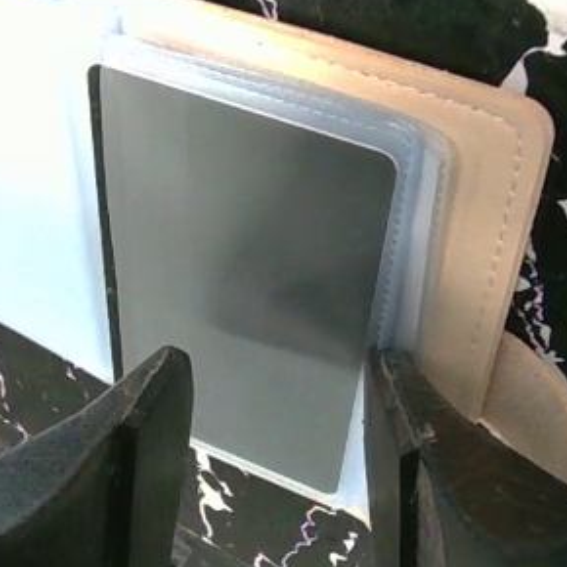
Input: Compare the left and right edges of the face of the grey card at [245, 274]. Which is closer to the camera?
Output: the right edge
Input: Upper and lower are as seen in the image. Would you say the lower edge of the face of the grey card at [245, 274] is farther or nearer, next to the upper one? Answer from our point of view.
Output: farther
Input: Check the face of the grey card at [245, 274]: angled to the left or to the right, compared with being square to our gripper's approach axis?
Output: to the left
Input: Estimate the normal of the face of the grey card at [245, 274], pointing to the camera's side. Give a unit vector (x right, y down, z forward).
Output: [-0.52, 0.54, -0.66]
